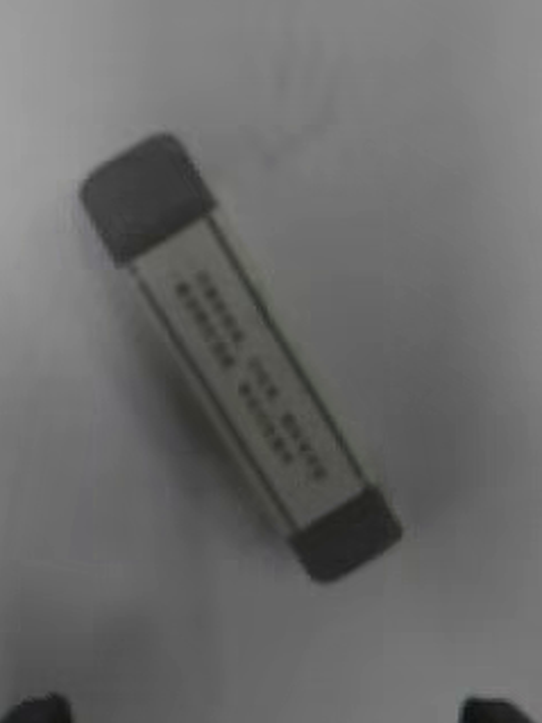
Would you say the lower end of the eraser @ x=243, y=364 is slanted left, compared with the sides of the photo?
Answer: No
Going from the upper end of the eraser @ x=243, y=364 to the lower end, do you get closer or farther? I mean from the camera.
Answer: Farther
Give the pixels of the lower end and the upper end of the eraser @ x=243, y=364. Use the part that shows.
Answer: x=357, y=567 and x=123, y=153
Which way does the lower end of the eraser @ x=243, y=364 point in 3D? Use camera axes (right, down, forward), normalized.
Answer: [0.47, 0.85, 0.25]
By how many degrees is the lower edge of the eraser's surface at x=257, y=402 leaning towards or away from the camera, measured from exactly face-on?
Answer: 16 degrees away from the camera
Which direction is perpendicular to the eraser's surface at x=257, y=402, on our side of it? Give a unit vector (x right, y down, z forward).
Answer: [0.13, 0.23, -0.96]
